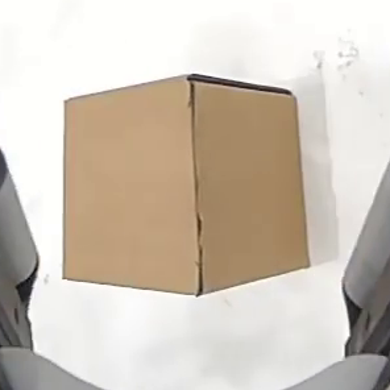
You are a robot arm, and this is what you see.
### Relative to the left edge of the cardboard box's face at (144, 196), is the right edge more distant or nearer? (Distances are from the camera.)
nearer

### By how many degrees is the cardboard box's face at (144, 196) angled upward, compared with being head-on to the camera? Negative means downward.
-5

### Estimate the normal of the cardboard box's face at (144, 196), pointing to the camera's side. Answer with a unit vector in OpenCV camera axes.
(-0.64, 0.06, -0.76)

